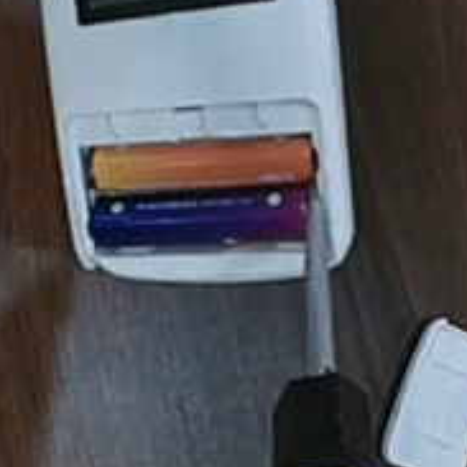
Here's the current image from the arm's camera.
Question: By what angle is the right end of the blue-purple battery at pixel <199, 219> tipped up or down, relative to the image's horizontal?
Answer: 3° up.

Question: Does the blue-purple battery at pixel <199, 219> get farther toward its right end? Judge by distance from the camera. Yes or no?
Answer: No.

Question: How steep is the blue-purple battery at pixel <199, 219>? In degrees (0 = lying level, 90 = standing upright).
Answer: 34°.

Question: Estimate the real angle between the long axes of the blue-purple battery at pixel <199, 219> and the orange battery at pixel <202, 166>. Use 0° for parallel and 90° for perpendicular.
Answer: 0°.

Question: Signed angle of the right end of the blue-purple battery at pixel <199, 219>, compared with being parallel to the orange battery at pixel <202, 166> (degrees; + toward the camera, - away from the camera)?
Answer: 0

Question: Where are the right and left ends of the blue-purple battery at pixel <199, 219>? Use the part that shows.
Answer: <309, 214> and <89, 224>

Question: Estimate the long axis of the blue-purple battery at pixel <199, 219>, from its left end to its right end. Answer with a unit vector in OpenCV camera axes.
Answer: (0.96, -0.05, -0.27)

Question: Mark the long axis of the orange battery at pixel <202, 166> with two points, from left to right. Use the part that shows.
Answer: <90, 173> and <314, 158>

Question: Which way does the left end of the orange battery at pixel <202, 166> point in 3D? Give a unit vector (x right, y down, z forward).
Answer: (-0.96, 0.05, 0.27)

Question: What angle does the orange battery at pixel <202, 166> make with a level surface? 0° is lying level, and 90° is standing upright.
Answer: 34°.

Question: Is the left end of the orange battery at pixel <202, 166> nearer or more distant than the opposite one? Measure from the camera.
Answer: More distant.

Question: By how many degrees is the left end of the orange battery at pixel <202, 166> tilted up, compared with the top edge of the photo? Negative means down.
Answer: -4

